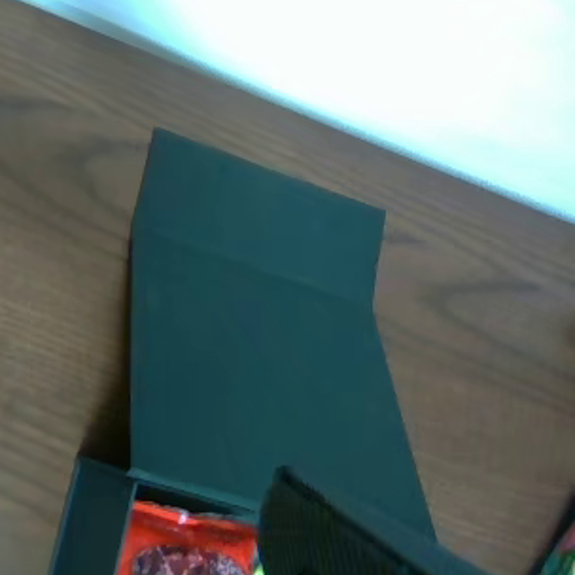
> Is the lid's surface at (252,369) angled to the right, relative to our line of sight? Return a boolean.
True
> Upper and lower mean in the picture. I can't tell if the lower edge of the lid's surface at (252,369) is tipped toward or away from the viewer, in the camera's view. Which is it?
Toward the viewer
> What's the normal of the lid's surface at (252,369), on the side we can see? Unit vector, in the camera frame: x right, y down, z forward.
[0.61, -0.54, -0.58]
